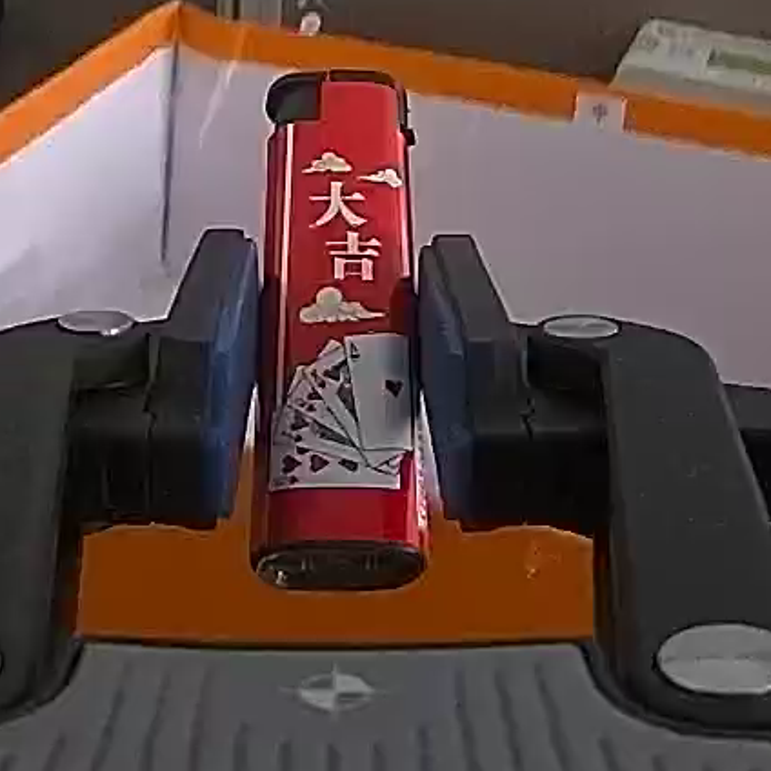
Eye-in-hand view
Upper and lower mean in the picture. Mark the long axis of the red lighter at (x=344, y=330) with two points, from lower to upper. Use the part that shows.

(x=345, y=588) and (x=343, y=70)

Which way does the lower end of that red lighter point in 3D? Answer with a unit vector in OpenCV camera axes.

[0.02, 0.85, -0.52]

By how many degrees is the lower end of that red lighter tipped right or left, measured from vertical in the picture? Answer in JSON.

{"direction": "none", "degrees": 0}

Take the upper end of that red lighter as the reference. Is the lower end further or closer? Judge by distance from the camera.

Closer

